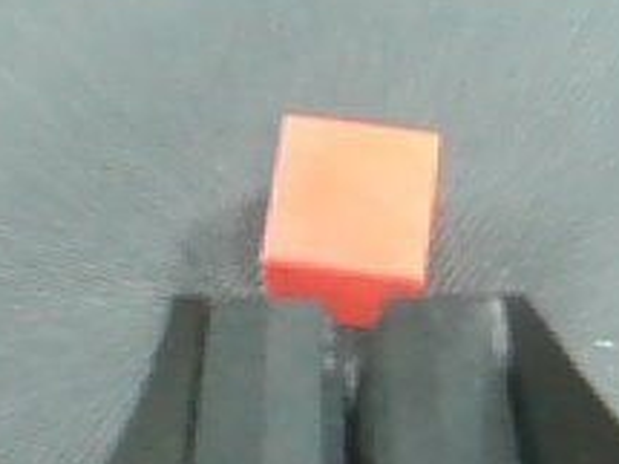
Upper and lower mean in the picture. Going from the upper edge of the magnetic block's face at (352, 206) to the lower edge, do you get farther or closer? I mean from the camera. Closer.
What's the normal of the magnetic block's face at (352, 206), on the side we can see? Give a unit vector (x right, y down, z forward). (0.02, -0.45, -0.89)
